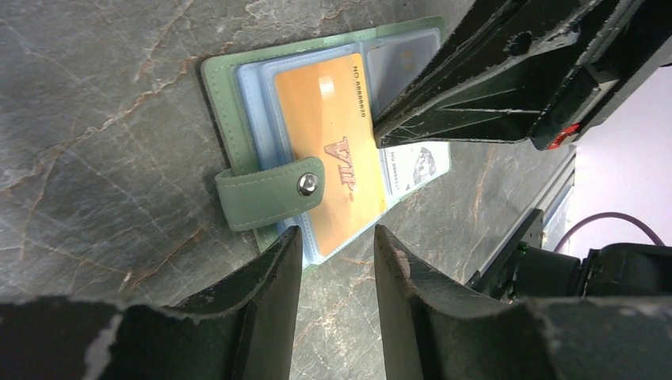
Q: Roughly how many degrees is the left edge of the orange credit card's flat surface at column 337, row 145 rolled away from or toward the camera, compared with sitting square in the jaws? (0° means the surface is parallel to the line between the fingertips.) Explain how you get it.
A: Normal (right, down, forward): (0.69, 0.13, -0.71)
Line between the fingertips: (1.00, -0.01, -0.01)
Result: 44 degrees toward
